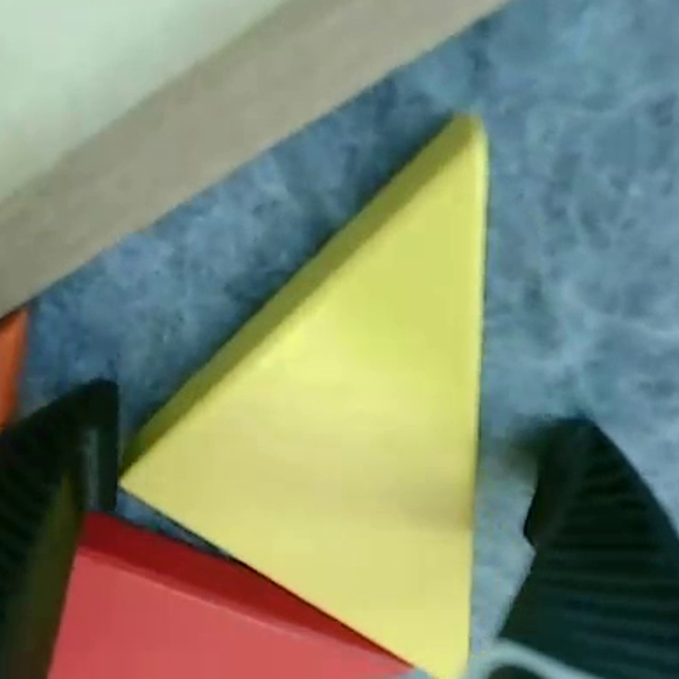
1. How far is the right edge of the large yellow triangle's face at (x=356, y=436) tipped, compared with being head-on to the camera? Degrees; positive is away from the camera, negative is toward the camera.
8
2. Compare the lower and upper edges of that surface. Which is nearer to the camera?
upper
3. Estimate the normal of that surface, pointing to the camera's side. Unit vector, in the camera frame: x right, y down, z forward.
x=0.09, y=0.60, z=-0.79
